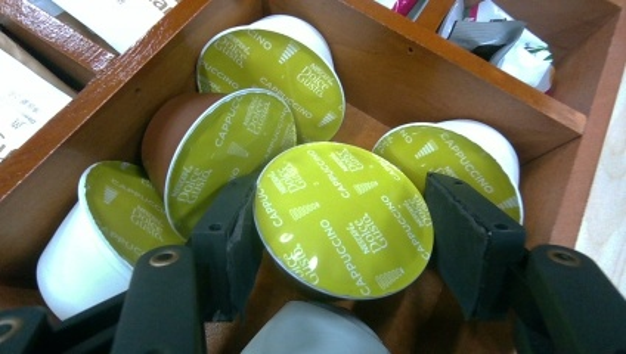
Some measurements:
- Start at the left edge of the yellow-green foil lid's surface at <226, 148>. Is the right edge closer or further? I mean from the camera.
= further
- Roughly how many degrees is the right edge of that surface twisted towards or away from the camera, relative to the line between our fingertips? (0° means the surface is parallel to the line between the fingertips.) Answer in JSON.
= {"direction": "away", "degrees": 51}
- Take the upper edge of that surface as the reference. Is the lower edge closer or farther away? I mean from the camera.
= farther away
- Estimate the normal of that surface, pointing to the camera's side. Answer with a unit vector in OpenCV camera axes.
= (0.78, 0.29, -0.56)
